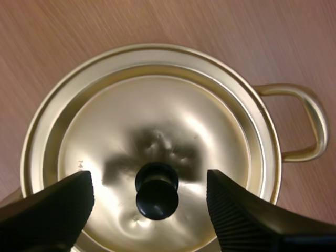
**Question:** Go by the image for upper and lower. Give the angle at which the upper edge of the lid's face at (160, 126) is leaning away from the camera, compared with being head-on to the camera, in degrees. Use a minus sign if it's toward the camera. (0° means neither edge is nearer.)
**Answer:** -5

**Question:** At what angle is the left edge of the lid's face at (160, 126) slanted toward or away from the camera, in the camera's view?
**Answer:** Away by 2°

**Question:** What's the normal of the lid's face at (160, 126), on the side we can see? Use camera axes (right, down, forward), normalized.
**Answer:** [0.00, 0.08, -1.00]

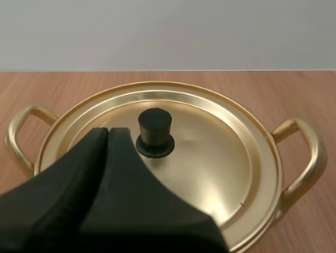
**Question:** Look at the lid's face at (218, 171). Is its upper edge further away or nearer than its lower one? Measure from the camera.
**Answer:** Further away

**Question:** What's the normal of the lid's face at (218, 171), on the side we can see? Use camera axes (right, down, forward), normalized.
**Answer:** [-0.01, -0.76, -0.65]

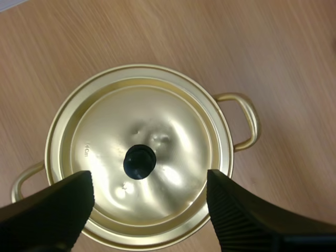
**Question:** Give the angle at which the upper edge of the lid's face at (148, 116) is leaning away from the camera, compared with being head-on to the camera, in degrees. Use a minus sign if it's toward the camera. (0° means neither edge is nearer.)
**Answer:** 5

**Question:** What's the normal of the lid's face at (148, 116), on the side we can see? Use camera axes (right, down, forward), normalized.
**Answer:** [-0.03, -0.04, -1.00]

